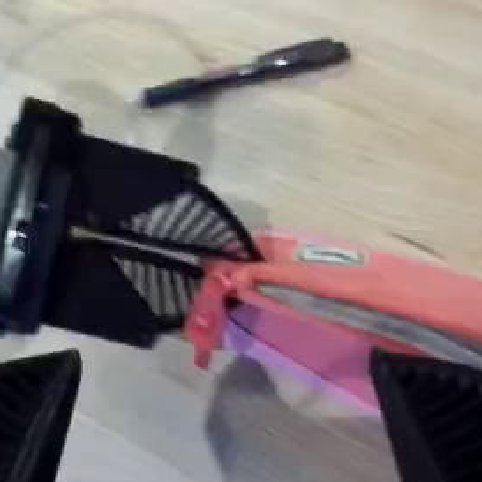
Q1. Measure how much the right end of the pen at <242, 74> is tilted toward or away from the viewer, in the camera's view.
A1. 7 degrees toward the viewer

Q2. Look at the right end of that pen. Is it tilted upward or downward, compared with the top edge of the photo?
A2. upward

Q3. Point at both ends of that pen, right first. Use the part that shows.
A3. <348, 45> and <140, 102>

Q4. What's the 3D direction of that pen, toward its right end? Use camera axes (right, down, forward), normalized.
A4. (0.96, -0.20, -0.17)

